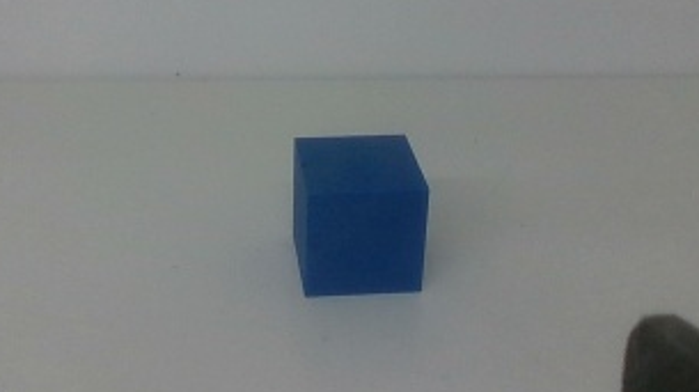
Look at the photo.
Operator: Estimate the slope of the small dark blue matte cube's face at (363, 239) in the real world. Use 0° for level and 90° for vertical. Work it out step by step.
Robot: Normal (right, down, forward): (0.13, 0.59, -0.80)
Up: (0.02, -0.88, -0.48)
Result: 82 degrees
